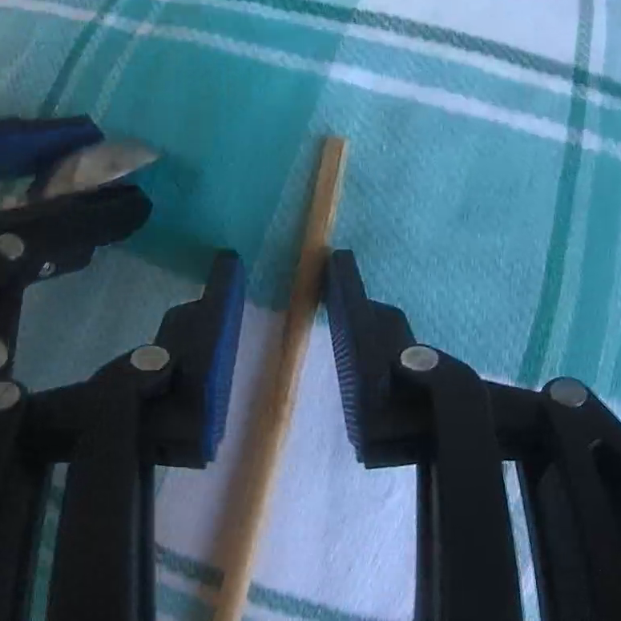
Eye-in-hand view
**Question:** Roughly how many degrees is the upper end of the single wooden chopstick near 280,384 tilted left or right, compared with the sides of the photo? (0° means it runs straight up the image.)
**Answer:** Right by 15 deg.

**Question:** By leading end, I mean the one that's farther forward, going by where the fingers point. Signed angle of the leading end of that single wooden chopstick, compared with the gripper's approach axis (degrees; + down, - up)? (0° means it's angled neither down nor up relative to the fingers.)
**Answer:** -51

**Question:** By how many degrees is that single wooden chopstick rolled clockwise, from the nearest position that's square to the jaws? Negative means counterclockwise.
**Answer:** 18

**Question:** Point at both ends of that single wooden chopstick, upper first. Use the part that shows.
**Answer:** 339,136 and 211,620

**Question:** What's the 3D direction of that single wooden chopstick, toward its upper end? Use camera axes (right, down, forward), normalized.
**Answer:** x=0.23, y=-0.97, z=0.07

